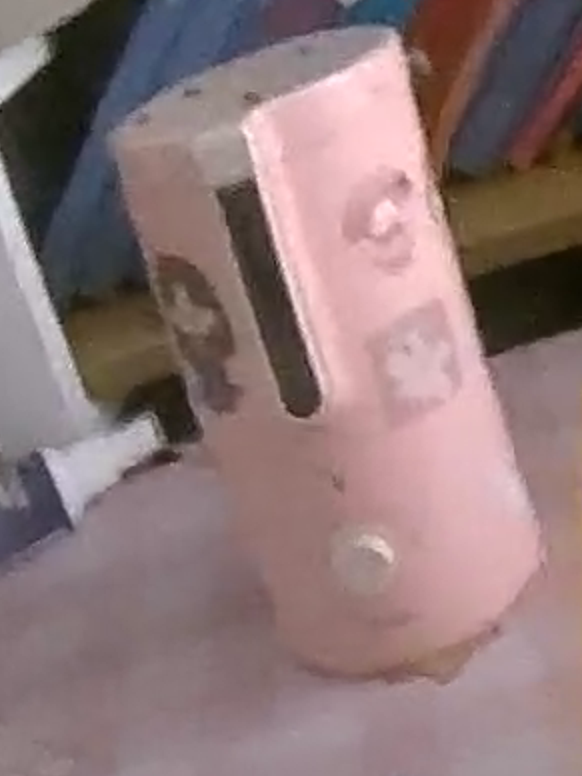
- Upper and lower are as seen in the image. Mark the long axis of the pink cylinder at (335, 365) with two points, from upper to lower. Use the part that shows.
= (247, 54) and (447, 671)
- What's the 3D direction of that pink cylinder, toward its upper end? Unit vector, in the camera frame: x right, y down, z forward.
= [-0.34, -0.86, -0.37]
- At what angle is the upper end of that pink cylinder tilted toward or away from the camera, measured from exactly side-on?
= Toward the camera by 23 deg
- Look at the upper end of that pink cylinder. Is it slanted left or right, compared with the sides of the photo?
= Left
